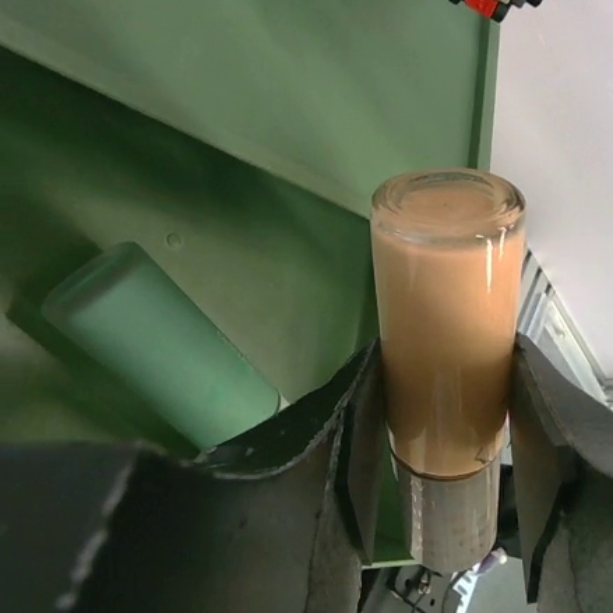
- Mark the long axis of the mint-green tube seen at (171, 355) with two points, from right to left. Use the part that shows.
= (260, 429) and (72, 273)
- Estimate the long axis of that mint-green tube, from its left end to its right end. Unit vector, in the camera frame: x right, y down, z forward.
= [0.63, 0.68, 0.36]
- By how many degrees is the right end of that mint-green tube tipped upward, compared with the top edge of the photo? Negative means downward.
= -40
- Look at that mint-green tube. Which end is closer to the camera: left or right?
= The left end
